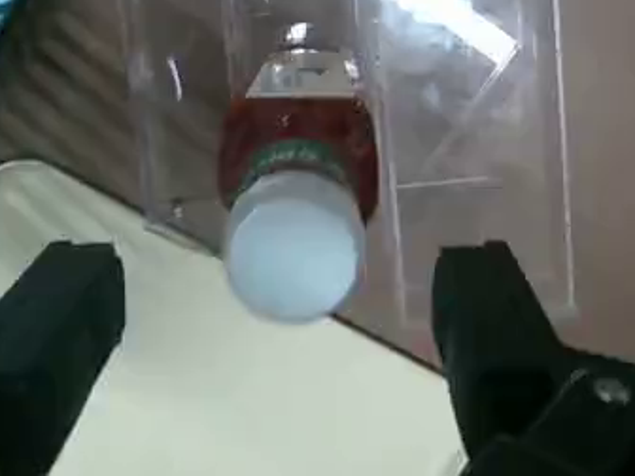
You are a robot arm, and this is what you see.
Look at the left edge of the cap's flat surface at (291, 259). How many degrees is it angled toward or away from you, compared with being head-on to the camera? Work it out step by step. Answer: Normal (right, down, forward): (-0.02, 0.33, -0.94)
Result: 3° away.
